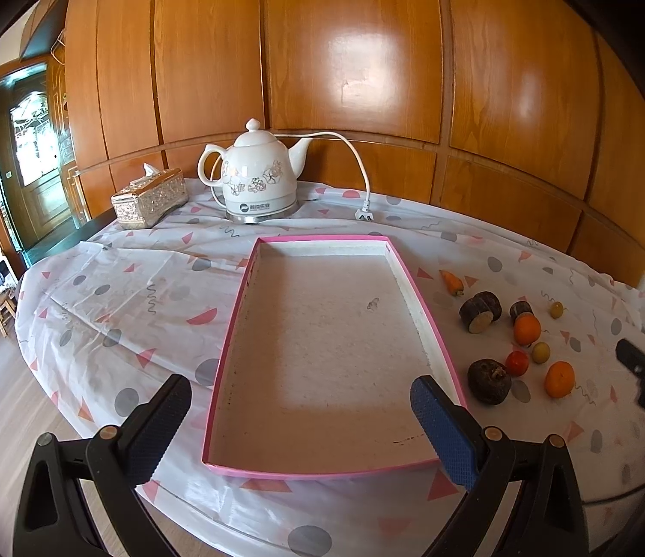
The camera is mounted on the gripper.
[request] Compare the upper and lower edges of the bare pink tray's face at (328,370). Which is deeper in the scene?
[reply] the upper edge
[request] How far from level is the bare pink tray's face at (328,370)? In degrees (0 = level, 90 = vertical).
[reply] 1°
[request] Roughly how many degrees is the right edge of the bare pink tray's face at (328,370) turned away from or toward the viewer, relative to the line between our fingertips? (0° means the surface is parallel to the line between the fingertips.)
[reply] toward the viewer by 2°
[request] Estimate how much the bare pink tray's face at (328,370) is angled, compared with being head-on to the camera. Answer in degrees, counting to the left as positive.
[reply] -4
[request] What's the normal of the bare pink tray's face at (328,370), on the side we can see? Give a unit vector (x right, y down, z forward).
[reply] [0.03, -0.81, -0.59]
